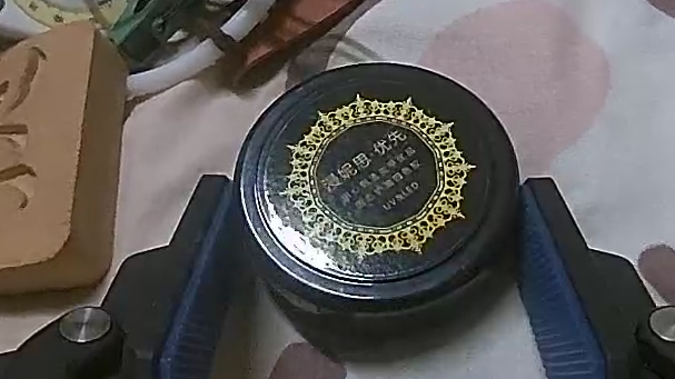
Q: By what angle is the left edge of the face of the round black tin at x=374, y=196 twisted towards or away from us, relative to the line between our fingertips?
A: 5 degrees away from us
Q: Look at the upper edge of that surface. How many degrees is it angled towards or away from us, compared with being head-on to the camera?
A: 25 degrees away from us
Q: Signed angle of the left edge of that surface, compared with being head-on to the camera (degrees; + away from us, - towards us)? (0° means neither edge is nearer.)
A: 5
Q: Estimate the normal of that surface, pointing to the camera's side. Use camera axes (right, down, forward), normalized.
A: (-0.13, -0.43, -0.90)
